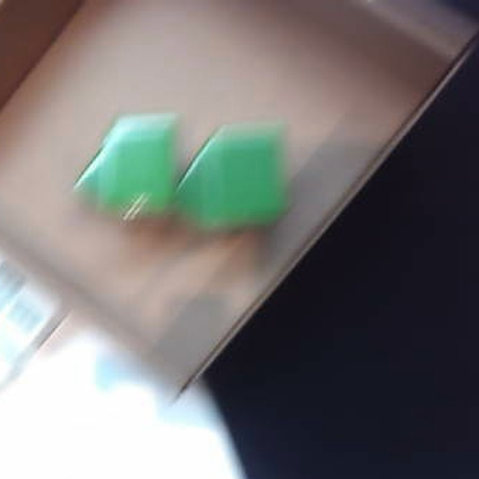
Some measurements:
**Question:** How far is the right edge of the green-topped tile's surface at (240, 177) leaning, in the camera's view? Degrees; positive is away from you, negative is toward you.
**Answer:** 2

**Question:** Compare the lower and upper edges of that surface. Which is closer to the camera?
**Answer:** lower

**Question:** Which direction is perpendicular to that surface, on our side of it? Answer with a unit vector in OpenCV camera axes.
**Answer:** (0.04, -0.23, -0.97)

